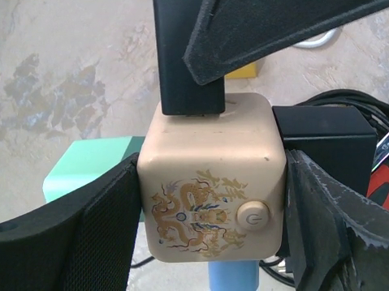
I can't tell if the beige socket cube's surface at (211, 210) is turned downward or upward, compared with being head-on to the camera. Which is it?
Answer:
Downward.
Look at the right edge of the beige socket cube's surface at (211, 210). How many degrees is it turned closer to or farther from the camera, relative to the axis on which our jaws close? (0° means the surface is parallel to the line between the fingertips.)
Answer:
Farther from the camera by 4°.
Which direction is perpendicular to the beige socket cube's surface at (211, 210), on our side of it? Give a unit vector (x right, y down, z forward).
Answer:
[-0.03, 0.47, -0.88]
